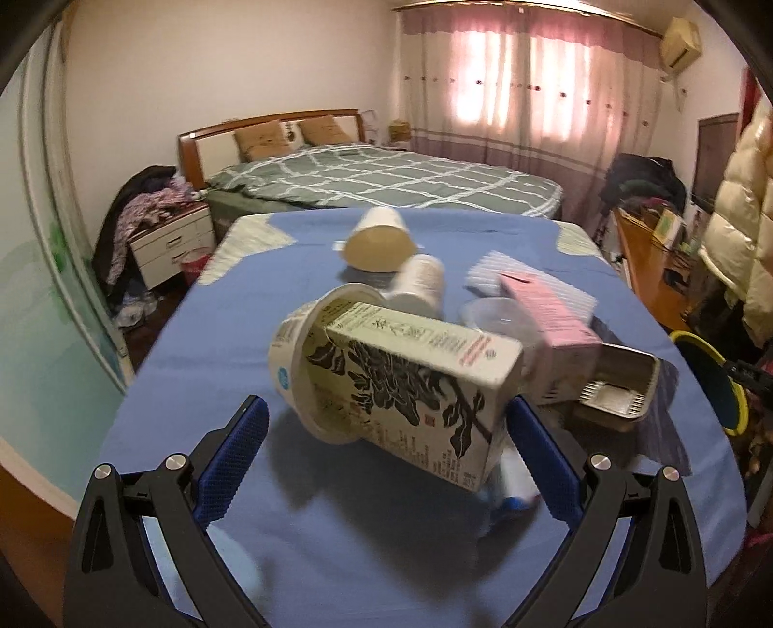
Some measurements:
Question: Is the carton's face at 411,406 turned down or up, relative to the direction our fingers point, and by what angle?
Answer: Down by 7 degrees.

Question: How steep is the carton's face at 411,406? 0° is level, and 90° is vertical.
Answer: 76 degrees.

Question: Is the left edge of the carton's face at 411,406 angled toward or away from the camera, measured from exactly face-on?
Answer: Away from the camera.

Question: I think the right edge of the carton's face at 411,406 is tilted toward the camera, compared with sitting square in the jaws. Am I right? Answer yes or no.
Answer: Yes.

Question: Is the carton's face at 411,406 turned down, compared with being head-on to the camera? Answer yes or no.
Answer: Yes.

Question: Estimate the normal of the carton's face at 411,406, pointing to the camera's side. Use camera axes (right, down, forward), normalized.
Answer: [-0.58, 0.29, -0.76]

